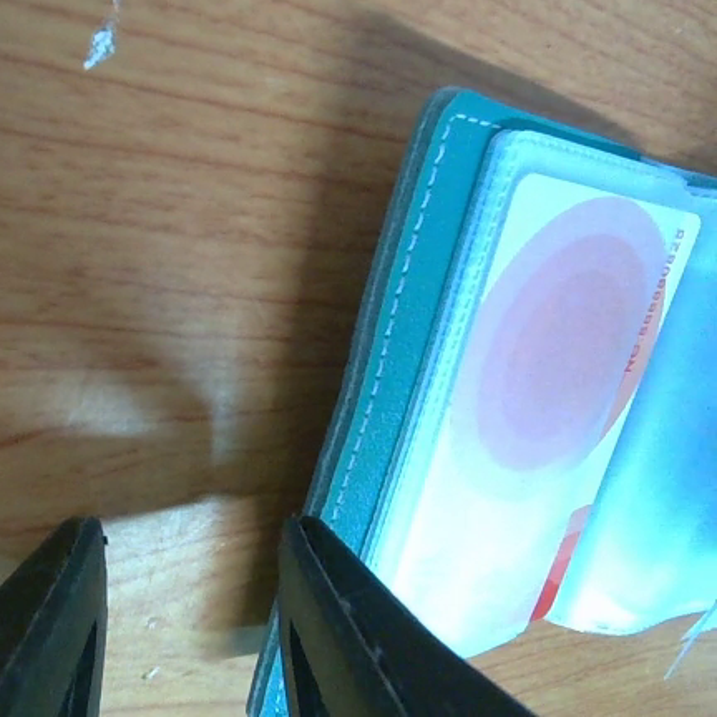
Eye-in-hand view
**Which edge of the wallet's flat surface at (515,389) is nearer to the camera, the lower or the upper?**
Upper.

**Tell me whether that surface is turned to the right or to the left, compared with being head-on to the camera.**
Right.

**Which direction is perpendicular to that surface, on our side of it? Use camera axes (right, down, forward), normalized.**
x=0.63, y=0.34, z=-0.70

